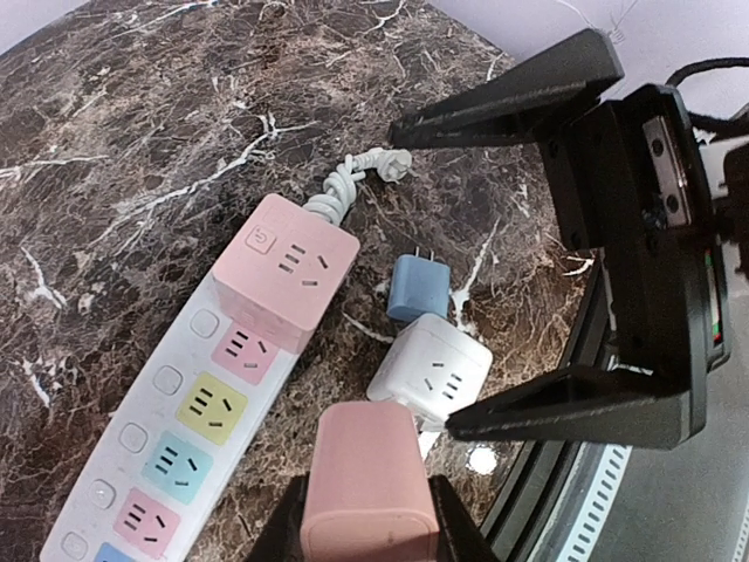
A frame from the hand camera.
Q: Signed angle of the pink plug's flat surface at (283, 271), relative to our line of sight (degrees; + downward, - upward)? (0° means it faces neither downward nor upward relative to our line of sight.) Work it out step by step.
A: Normal (right, down, forward): x=0.28, y=-0.37, z=-0.89
Result: -23
